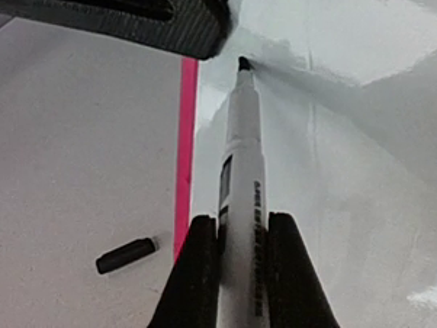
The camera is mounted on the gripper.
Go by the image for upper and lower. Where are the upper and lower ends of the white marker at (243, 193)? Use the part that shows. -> (246, 58) and (240, 327)
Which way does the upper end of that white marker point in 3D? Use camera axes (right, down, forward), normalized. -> x=0.06, y=-0.71, z=0.70
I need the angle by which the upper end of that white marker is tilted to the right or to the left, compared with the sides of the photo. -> Right by 1°.
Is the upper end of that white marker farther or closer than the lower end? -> Farther.
